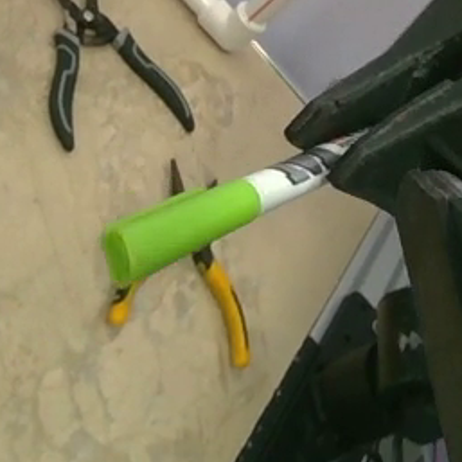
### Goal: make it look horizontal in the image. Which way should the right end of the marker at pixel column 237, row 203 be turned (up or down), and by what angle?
Turn it 25 degrees down

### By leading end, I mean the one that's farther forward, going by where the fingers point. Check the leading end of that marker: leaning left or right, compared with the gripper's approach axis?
Right

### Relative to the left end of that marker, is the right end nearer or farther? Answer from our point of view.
Farther

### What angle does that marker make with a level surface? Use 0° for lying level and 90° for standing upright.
2 degrees

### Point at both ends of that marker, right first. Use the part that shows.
column 365, row 144 and column 105, row 263

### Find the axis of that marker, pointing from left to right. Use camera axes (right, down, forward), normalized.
(0.66, -0.32, 0.68)

